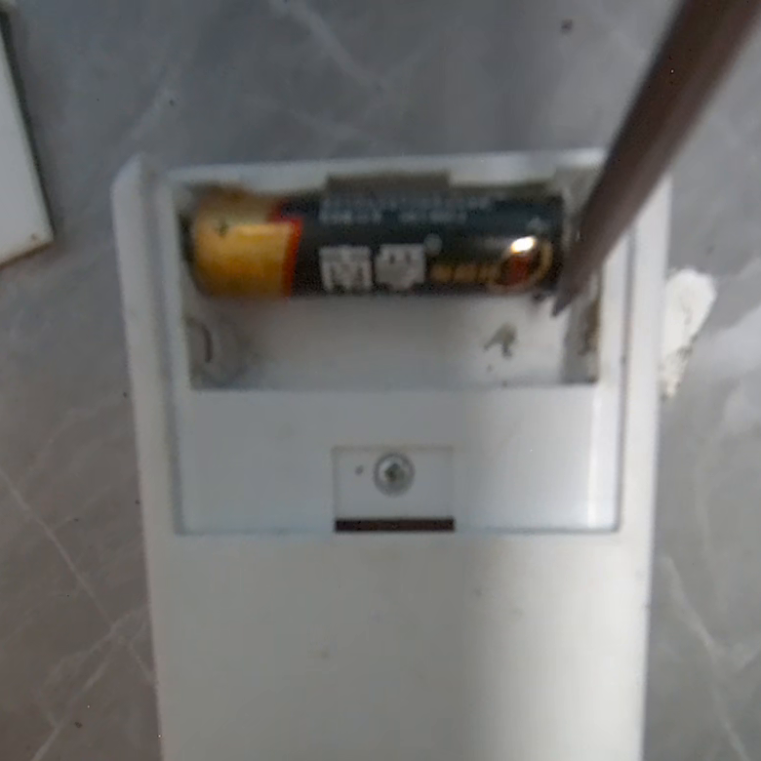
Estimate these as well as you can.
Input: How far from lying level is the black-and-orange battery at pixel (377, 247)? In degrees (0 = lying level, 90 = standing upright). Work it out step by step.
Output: Ends: left (187, 251); right (564, 244)
Axis, right to left (right, down, forward): (-1.00, 0.01, 0.09)
Up: (-0.41, -0.08, -0.91)
Result: 19°
